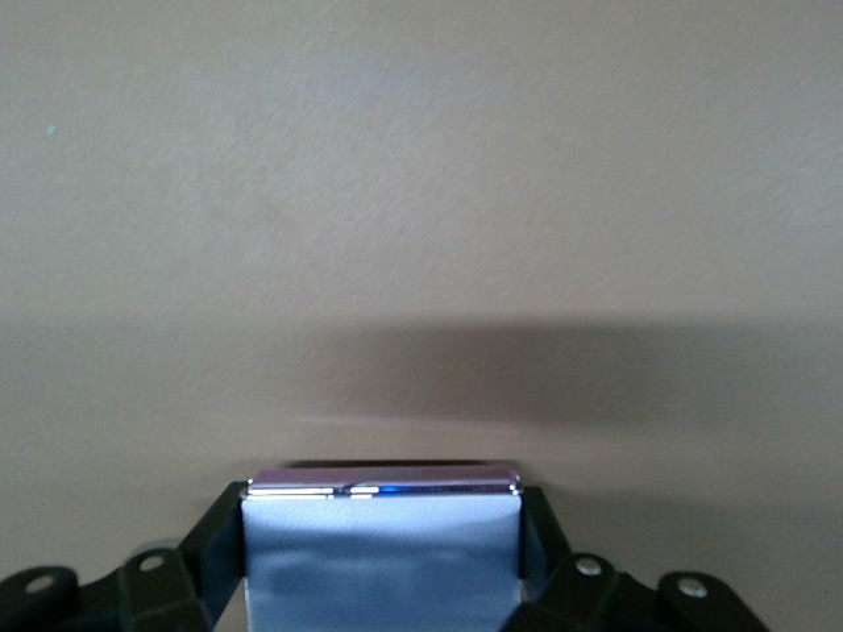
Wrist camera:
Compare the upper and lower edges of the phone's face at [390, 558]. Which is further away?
lower
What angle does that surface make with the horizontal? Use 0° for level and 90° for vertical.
4 degrees
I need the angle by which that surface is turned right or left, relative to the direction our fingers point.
right by 1 degree
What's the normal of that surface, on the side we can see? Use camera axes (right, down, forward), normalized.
(0.02, 0.07, -1.00)
